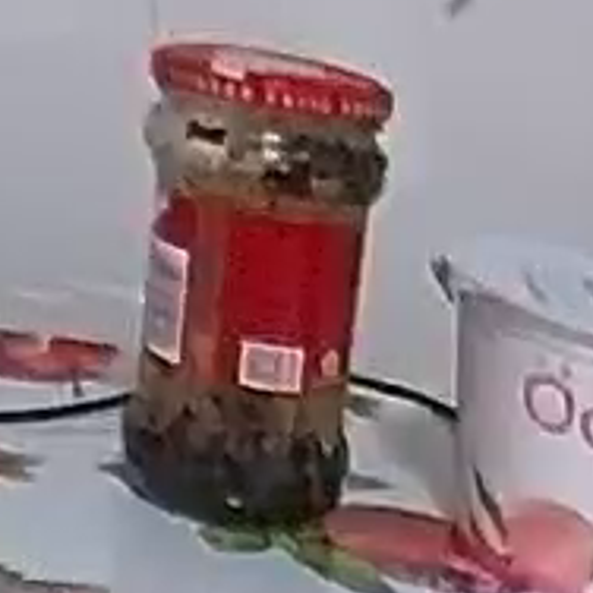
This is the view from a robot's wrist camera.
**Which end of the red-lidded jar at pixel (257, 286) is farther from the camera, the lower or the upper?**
The lower end.

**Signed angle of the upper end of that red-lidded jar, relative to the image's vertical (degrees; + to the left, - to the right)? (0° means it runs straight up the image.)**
-8

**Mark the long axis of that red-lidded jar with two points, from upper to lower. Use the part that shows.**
(284, 52) and (222, 522)

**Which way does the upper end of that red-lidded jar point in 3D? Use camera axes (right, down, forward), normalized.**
[0.18, -0.96, -0.23]

